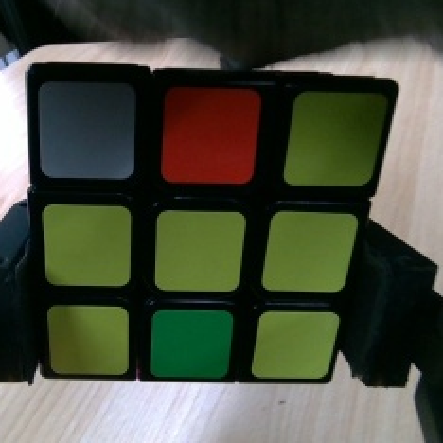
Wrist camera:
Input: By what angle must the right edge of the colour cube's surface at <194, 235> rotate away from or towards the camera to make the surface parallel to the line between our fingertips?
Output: turn it 1° away from the camera
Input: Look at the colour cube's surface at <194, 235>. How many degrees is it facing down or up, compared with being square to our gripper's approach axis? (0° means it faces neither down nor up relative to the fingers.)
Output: 2° up
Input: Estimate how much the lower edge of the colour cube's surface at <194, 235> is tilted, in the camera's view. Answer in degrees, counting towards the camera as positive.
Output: -18
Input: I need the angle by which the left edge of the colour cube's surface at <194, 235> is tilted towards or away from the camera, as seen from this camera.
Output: 7° towards
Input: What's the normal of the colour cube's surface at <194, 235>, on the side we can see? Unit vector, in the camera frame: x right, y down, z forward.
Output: (0.18, 0.28, -0.94)
